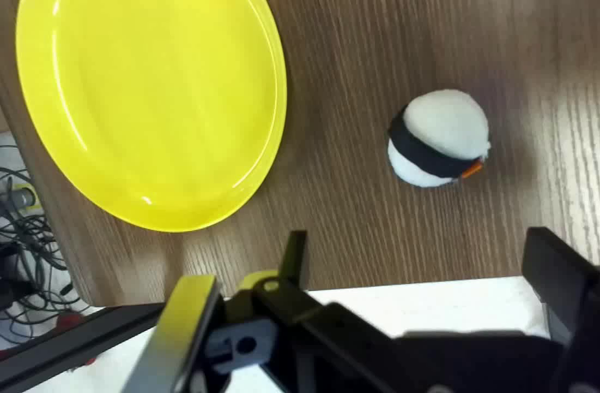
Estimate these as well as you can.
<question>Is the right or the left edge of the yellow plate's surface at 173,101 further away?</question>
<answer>left</answer>
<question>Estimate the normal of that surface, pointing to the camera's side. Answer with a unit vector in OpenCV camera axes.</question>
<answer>(-0.38, 0.27, -0.89)</answer>
